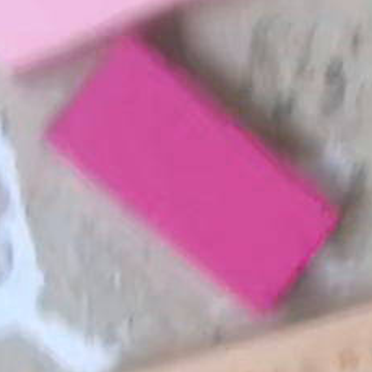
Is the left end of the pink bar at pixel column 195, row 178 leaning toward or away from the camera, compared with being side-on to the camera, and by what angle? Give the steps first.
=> Ends: left column 83, row 78; right column 301, row 273
Axis, right to left (right, down, forward): (-0.75, -0.66, 0.09)
Result: 5° away
